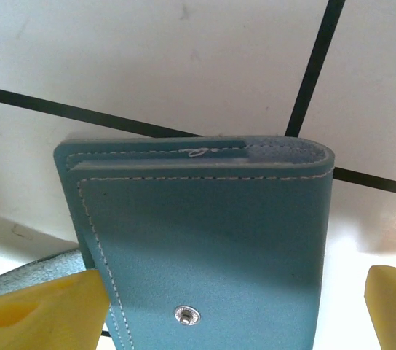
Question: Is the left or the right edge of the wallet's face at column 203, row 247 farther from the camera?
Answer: The left edge.

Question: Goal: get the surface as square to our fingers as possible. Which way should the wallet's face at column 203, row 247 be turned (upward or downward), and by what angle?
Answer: 0°.

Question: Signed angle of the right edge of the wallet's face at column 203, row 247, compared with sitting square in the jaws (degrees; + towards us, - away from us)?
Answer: 4

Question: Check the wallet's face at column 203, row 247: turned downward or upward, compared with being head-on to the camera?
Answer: Downward.

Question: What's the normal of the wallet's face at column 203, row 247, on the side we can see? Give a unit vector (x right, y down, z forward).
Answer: [-0.17, 0.44, -0.88]

